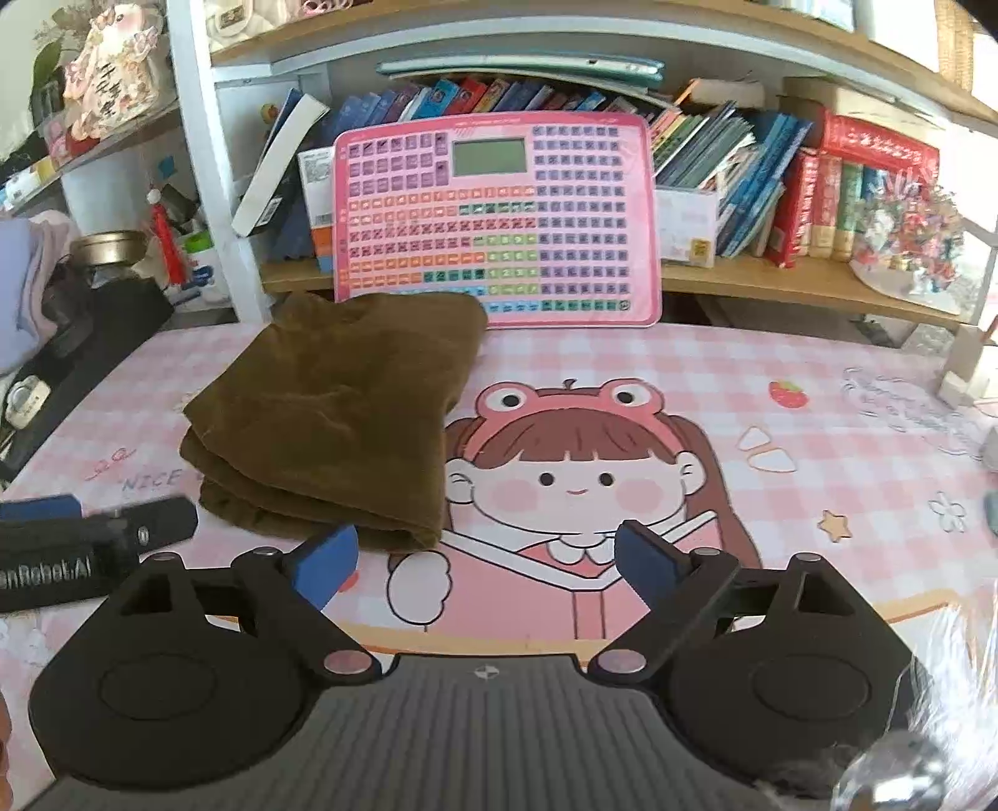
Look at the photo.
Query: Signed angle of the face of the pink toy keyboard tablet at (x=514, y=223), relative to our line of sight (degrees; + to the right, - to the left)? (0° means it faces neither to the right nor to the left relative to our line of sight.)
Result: -2
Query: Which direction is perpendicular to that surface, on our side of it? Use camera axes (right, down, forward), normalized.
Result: [-0.06, 0.21, -0.98]
